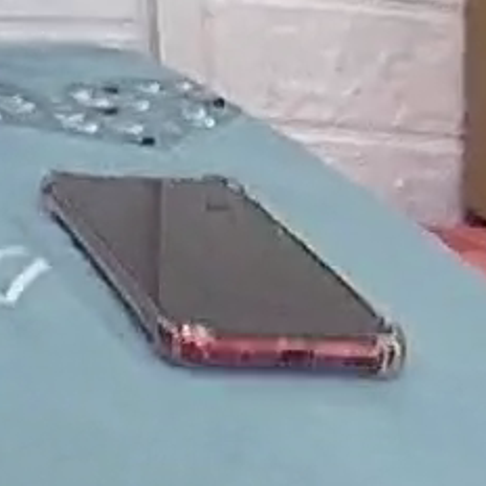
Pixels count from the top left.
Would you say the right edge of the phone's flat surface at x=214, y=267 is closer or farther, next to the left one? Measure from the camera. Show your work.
Normal (right, down, forward): (0.08, -0.96, -0.29)
Result: farther
